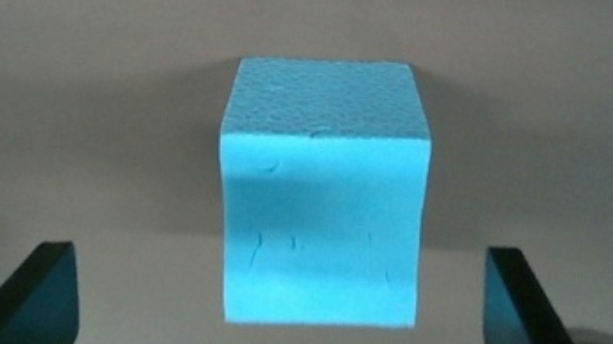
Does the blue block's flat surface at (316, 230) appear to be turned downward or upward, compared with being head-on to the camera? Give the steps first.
Normal (right, down, forward): x=-0.03, y=0.47, z=-0.88
Result: down
